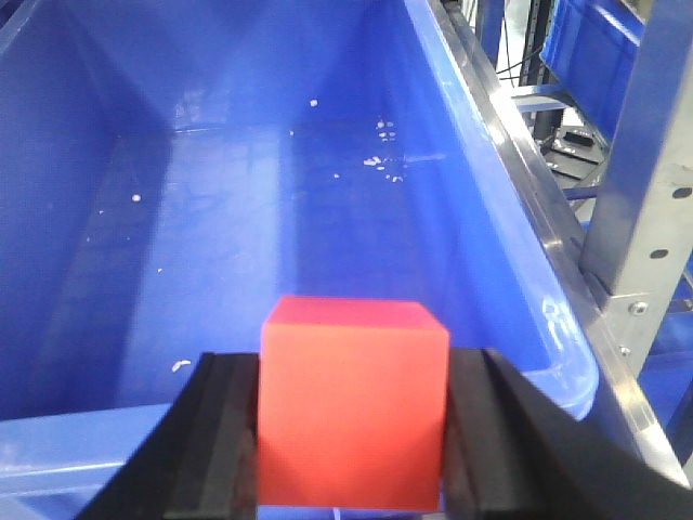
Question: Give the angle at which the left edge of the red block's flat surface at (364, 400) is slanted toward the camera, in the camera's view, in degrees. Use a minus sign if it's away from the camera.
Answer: 2

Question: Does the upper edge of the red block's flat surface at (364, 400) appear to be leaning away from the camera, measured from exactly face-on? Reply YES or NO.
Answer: NO

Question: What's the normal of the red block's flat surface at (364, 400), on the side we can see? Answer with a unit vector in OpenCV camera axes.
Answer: [0.00, 0.23, -0.97]

